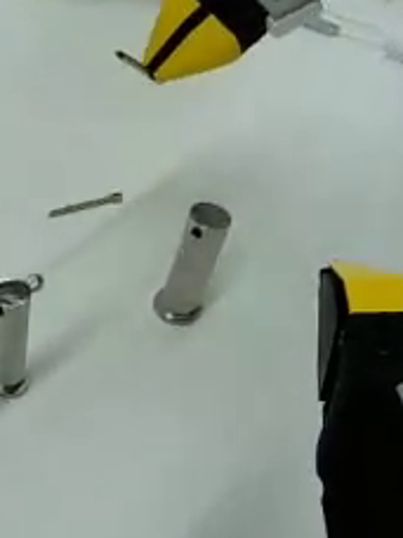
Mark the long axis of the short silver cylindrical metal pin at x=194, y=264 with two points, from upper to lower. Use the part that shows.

x=216, y=204 and x=170, y=323

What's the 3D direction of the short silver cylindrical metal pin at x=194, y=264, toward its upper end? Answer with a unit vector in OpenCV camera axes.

(0.26, -0.70, -0.67)

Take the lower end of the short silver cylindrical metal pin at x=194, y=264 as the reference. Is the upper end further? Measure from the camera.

No

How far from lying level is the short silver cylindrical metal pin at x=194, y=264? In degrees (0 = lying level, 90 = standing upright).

90°

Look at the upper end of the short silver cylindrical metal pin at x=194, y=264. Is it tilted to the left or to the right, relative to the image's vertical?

Right

